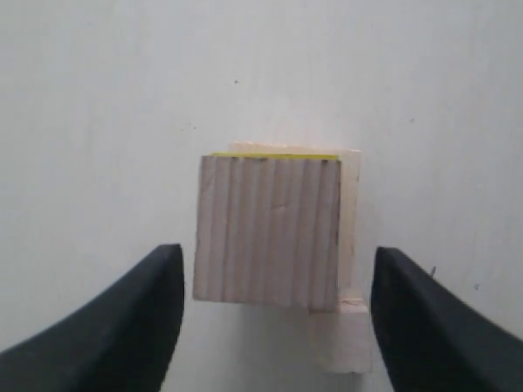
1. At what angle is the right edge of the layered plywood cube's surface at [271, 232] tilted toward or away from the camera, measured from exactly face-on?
7° toward
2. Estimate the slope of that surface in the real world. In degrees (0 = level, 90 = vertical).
1°
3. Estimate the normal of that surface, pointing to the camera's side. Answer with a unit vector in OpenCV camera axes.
(-0.14, 0.02, -0.99)
